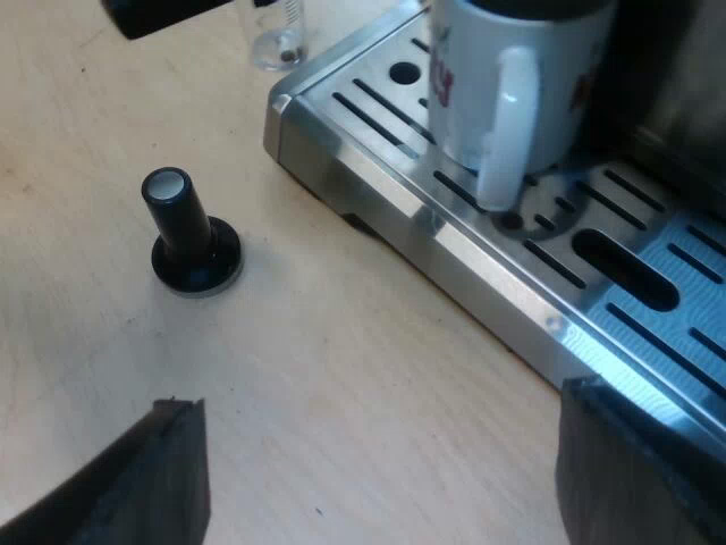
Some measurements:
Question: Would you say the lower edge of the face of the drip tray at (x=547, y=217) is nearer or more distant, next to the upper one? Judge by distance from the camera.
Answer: Nearer.

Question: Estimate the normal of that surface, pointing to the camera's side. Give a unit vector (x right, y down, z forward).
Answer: (-0.04, -0.53, -0.85)

